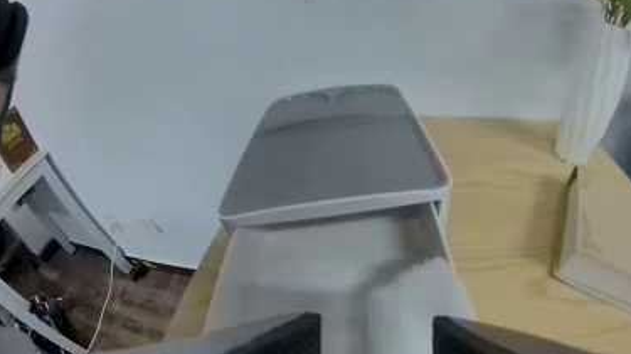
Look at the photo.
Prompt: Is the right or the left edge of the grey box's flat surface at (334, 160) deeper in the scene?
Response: Left.

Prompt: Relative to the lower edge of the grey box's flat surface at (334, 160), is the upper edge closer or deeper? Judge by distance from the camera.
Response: Deeper.

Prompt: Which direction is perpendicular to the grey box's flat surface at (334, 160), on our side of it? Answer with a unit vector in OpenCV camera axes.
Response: (-0.20, -0.76, -0.61)

